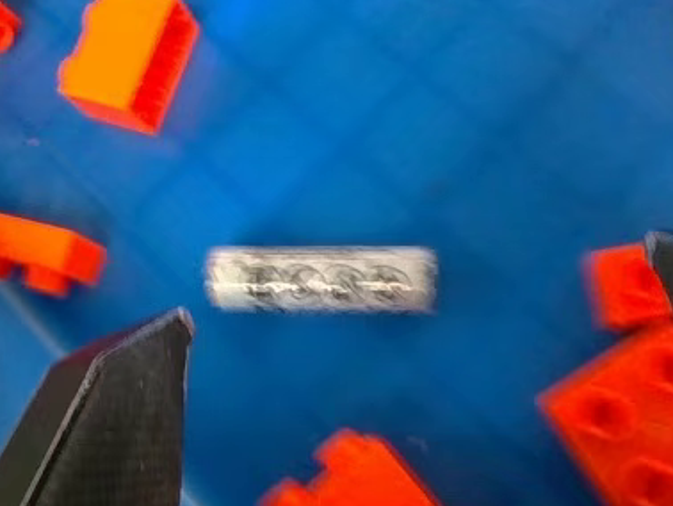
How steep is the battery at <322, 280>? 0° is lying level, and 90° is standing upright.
2 deg

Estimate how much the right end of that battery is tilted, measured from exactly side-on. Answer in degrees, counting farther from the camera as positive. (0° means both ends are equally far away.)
-8

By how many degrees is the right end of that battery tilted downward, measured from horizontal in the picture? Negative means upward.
-1

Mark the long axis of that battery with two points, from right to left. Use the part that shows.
<436, 279> and <205, 281>

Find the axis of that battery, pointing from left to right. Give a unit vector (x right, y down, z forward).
[0.99, -0.01, -0.11]

